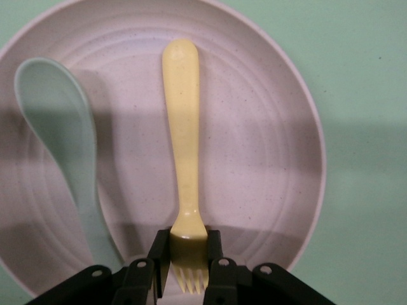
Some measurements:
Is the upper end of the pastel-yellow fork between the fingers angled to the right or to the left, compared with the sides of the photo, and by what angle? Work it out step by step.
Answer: Ends: upper x=180, y=39; lower x=191, y=294
Result: 2° to the left.
